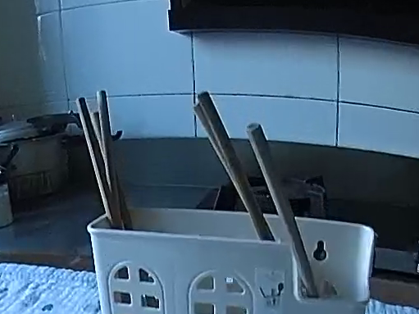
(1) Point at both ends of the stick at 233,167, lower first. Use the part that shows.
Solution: 267,242 and 196,94
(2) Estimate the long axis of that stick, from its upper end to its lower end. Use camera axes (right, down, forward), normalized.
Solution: x=0.42, y=0.90, z=0.12
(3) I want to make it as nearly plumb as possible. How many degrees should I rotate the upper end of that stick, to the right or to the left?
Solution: Turn it to the right by 24 deg.
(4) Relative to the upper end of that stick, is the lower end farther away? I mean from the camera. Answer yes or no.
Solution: Yes.
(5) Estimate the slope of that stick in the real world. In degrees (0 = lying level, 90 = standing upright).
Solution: 66 deg.
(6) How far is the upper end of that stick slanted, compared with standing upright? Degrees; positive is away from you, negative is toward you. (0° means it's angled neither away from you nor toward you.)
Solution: -1
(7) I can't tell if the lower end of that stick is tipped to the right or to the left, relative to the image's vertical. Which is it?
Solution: To the right.
